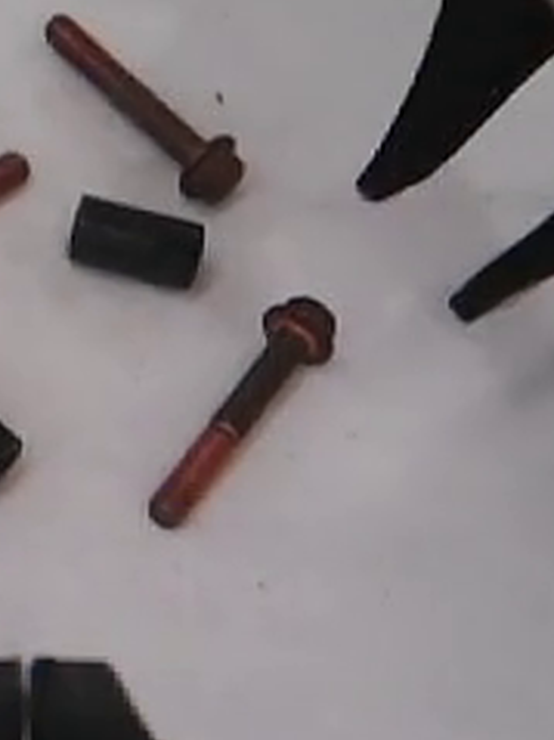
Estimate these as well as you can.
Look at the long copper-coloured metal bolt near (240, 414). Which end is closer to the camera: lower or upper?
Lower.
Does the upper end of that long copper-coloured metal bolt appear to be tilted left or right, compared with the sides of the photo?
Right.
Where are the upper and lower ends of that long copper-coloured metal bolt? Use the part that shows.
(322, 304) and (158, 522)
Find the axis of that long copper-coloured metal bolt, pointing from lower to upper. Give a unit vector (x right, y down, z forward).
[0.49, -0.67, 0.55]
